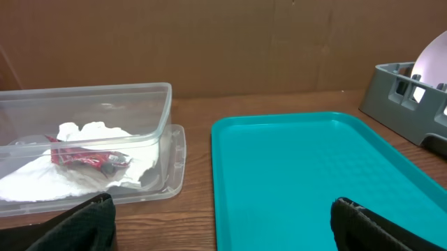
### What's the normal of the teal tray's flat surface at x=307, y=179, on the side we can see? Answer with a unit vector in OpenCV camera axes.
(-0.02, -0.86, -0.50)

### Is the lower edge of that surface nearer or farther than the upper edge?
nearer

